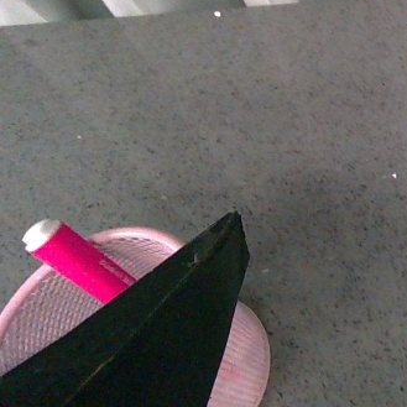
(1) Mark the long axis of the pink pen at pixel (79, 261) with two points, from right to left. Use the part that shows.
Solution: (126, 292) and (29, 228)
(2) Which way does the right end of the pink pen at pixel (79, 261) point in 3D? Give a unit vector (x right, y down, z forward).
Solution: x=0.73, y=0.63, z=0.27
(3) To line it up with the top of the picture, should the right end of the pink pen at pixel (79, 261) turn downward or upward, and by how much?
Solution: Turn it 33 degrees up.
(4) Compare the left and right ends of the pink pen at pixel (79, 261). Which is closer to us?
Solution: Left.
